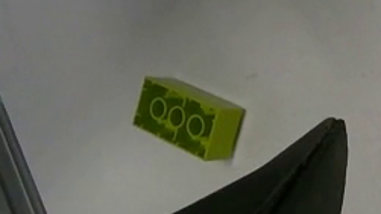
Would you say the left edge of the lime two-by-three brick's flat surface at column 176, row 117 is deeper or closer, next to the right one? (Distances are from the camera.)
Deeper.
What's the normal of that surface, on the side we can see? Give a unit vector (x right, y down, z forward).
(-0.70, -0.02, -0.72)
